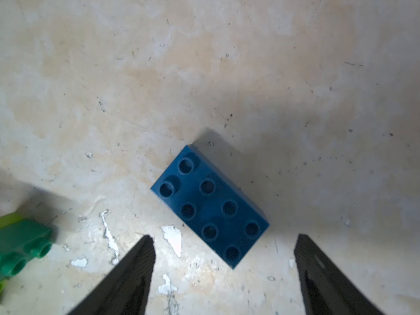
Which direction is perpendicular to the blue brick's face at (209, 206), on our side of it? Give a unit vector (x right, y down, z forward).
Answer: x=-0.07, y=0.09, z=-0.99
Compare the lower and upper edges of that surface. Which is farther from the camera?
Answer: Lower.
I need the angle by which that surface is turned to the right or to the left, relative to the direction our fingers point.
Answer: Left by 1°.
